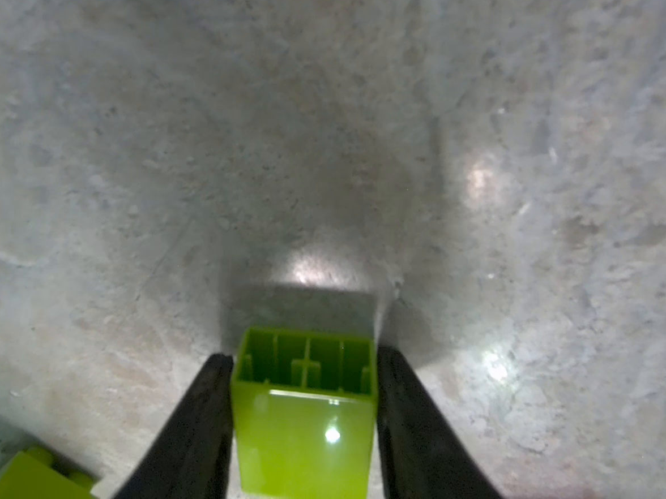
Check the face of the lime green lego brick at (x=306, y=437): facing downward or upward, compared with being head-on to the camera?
downward
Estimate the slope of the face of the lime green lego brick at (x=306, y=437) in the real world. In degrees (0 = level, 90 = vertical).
4 deg
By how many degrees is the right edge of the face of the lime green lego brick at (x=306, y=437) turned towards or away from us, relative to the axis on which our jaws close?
6 deg towards us
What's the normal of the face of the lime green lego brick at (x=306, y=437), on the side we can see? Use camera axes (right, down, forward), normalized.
[-0.02, 0.55, -0.83]
